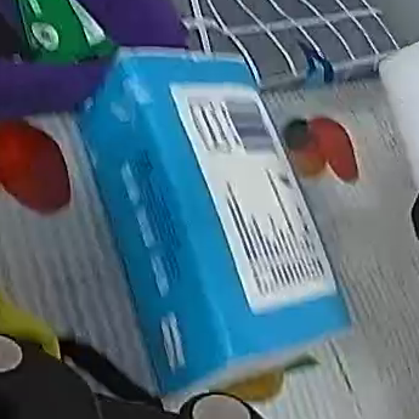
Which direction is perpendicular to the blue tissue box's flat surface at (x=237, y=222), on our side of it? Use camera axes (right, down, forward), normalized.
x=0.58, y=-0.46, z=-0.68

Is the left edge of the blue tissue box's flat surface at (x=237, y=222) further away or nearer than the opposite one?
Nearer

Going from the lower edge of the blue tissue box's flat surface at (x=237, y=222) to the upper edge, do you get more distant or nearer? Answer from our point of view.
More distant

